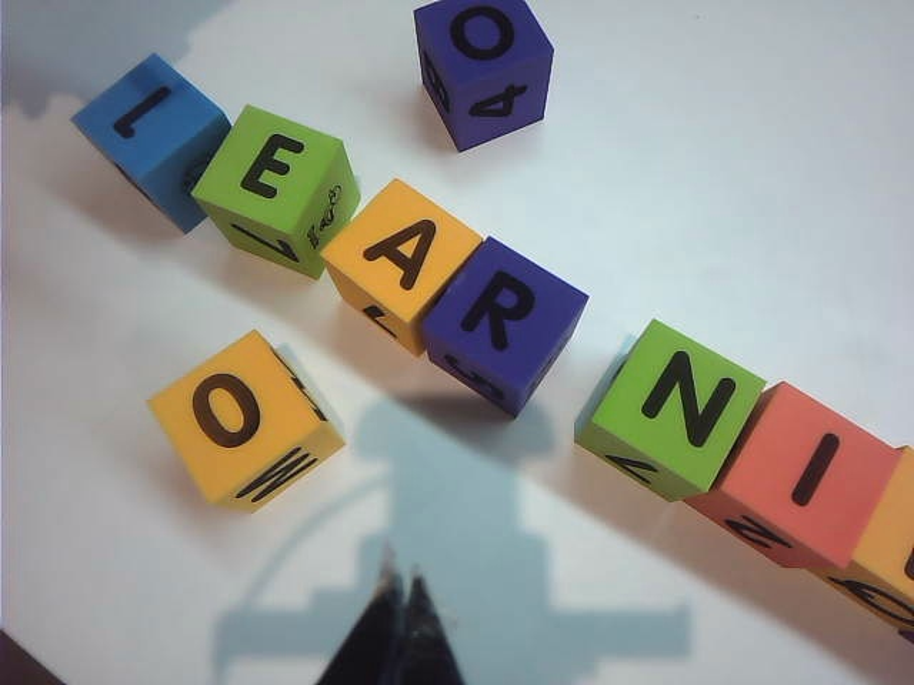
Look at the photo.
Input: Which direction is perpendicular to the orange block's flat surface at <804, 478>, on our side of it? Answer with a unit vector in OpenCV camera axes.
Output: x=-0.02, y=-0.29, z=-0.96
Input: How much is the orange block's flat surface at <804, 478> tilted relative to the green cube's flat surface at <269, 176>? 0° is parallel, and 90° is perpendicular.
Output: 1 degree
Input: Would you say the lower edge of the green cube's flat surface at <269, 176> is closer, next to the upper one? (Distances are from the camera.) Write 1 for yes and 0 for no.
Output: 1
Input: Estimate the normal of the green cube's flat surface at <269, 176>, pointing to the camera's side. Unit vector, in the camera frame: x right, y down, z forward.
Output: x=-0.01, y=-0.28, z=-0.96
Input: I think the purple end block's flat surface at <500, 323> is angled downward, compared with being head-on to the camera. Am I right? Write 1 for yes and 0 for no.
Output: 0
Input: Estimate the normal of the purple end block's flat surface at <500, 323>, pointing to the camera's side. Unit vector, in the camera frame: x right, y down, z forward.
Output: x=-0.03, y=-0.29, z=-0.96
